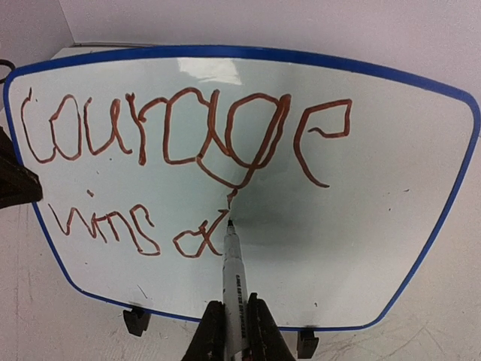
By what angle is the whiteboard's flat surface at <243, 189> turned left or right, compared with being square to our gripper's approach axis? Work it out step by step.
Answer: Normal (right, down, forward): (-0.09, 0.48, -0.88)
Fingers: (-0.02, -0.44, 0.90)
Result: Left by 6 degrees
